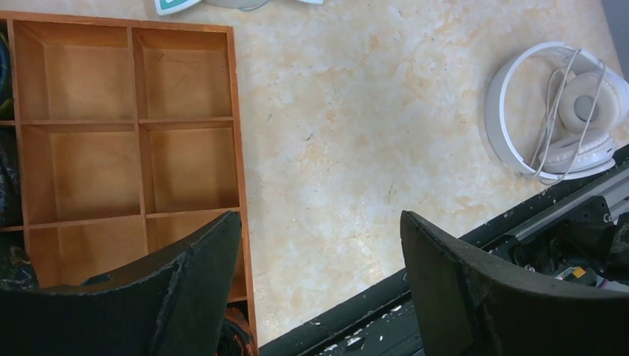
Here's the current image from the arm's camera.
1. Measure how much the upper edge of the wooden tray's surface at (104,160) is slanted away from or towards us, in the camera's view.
Away by 5°
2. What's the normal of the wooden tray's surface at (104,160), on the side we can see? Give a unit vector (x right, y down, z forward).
x=0.28, y=-0.03, z=-0.96
